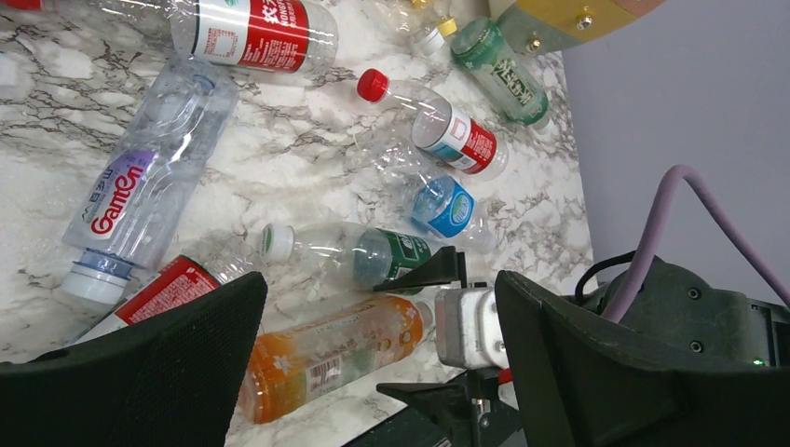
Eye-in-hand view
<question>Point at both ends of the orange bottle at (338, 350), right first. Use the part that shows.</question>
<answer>(429, 308) and (236, 396)</answer>
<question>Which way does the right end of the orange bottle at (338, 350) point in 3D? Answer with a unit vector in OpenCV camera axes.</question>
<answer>[0.71, -0.15, 0.68]</answer>
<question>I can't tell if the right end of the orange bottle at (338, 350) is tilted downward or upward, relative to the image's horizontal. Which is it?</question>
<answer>Up.</answer>
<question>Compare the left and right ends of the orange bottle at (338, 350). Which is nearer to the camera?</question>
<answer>Left.</answer>
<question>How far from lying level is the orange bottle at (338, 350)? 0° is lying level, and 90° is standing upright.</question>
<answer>1°.</answer>
